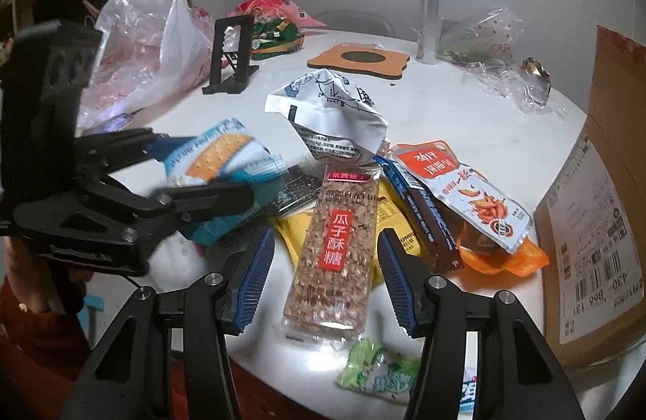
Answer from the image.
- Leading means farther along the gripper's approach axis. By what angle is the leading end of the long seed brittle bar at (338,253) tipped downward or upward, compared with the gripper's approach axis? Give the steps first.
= Ends: upper (353,163); lower (320,343)
Axis, lower to upper (right, down, forward): (0.18, -0.74, 0.65)
Fingers: (-0.01, -0.41, 0.91)
Result: Up by 25°
